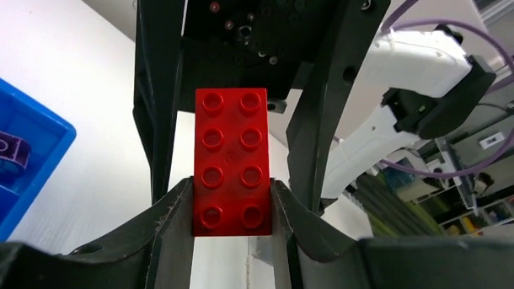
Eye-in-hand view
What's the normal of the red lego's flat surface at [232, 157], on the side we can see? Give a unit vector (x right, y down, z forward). x=0.05, y=-0.24, z=-0.97
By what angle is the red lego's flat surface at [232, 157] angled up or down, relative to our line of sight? 12° up
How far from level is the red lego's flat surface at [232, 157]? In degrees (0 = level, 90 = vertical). 53°
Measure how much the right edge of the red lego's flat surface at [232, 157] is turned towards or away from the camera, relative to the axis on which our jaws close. 2° away
